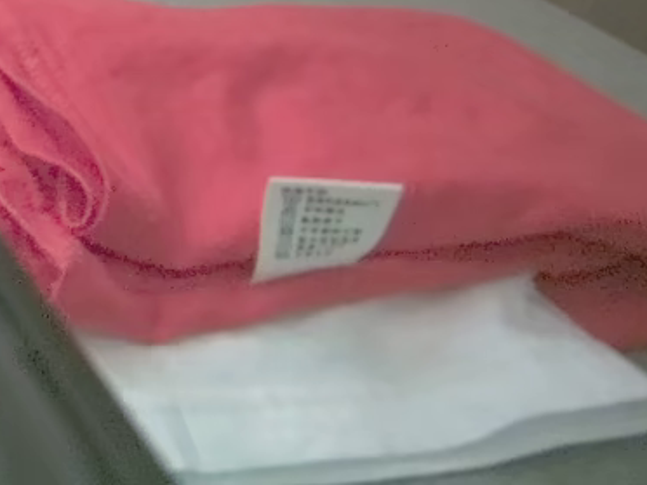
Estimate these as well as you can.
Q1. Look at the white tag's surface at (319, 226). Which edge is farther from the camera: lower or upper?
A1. Lower

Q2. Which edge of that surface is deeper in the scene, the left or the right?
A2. Right

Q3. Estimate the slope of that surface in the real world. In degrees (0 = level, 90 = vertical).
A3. 75 degrees

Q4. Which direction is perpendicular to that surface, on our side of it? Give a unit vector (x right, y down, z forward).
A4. (0.52, 0.44, -0.74)

